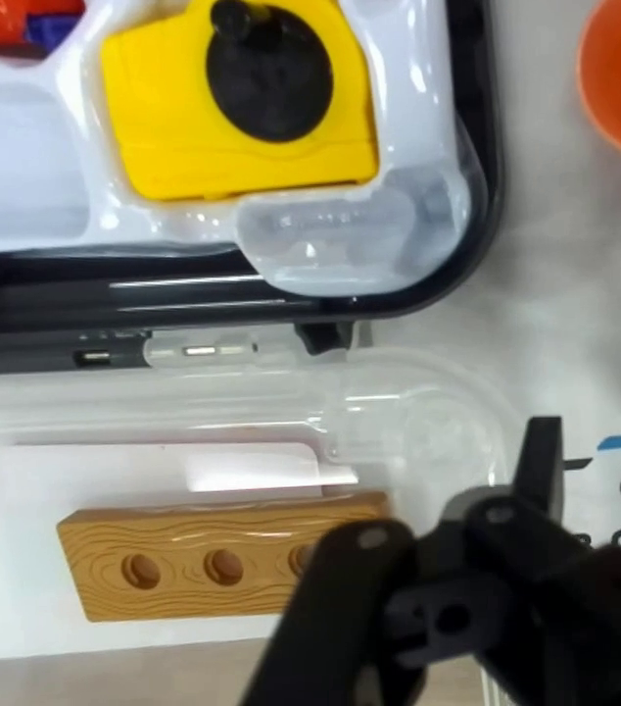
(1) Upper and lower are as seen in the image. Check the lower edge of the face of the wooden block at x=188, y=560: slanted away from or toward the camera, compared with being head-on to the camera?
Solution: Away
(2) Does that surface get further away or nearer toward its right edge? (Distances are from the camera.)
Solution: Nearer
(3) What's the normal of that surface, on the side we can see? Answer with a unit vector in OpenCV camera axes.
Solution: x=-0.46, y=0.20, z=-0.86
